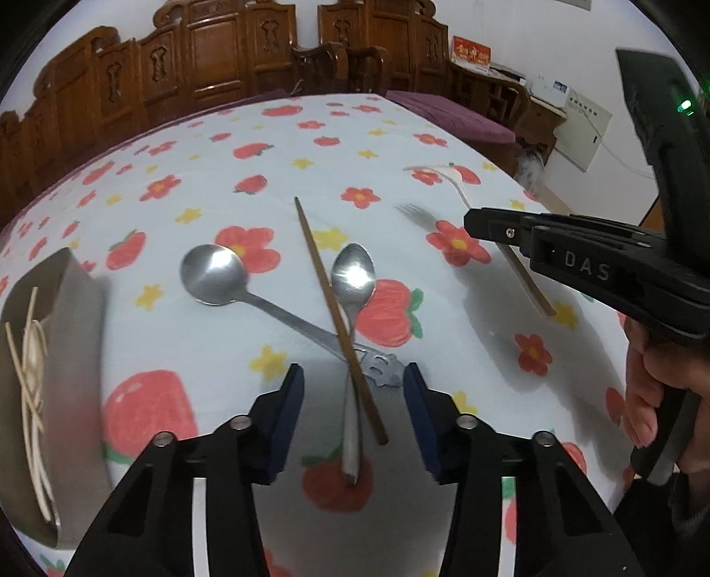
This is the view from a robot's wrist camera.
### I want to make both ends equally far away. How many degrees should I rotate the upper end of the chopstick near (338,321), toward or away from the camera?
Turn it toward the camera by 37 degrees

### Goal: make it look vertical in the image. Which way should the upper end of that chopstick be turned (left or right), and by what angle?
Turn it right by 20 degrees

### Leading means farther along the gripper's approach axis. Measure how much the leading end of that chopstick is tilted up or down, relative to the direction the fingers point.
Up by 41 degrees

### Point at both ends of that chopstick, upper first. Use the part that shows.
(295,196) and (383,445)

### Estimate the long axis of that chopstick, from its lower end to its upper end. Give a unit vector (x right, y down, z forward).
(-0.32, -0.76, 0.56)

